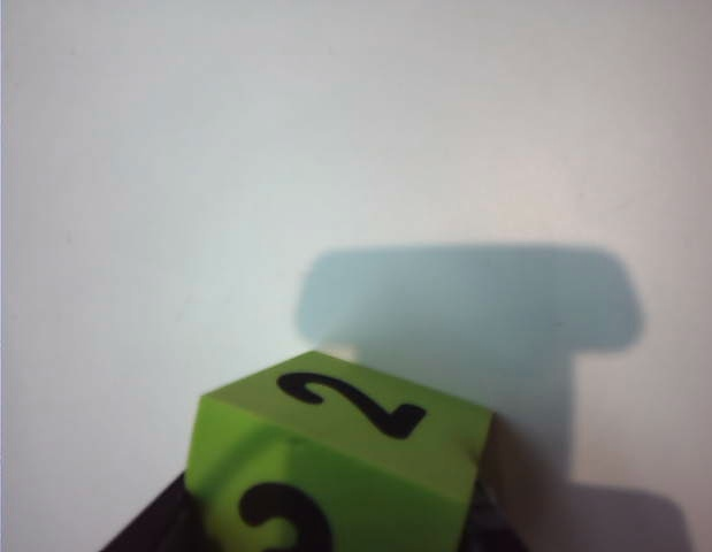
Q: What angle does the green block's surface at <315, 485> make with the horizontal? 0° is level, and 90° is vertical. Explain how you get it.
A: Normal (right, down, forward): x=-0.28, y=-0.02, z=-0.96
Up: x=-0.31, y=0.03, z=-0.95
Result: 3°.
